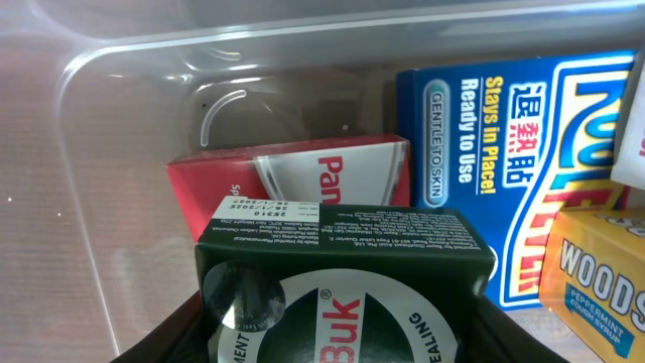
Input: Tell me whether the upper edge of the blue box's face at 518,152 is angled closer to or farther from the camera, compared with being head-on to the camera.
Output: closer to the camera
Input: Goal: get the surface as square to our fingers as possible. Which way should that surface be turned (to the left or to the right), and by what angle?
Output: turn it to the left by 2°
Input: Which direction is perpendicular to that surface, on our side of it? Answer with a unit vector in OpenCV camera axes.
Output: (0.02, 0.25, -0.97)
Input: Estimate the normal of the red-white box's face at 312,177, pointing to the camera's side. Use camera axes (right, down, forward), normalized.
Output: (0.02, 0.17, -0.98)
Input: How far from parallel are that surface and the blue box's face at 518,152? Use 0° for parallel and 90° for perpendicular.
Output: 5°
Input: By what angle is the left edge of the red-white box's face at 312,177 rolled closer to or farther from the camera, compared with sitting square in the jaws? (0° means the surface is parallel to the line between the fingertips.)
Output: closer to the camera by 2°
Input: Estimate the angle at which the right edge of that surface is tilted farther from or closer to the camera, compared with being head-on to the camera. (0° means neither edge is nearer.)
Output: 0°
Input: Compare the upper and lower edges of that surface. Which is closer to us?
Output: the upper edge
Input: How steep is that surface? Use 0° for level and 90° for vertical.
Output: 4°
